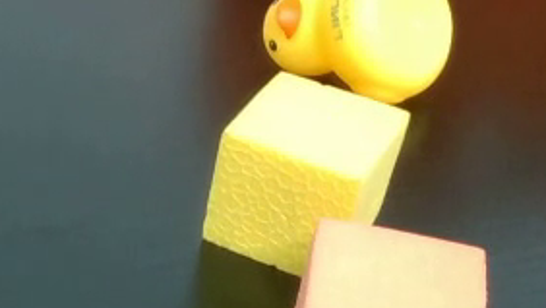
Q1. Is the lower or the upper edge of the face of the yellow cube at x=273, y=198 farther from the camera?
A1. Lower

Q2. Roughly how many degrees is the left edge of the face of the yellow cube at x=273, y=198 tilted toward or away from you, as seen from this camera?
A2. Away by 26°

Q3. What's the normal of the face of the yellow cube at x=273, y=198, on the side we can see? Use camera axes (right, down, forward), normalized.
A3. (-0.38, 0.44, -0.81)

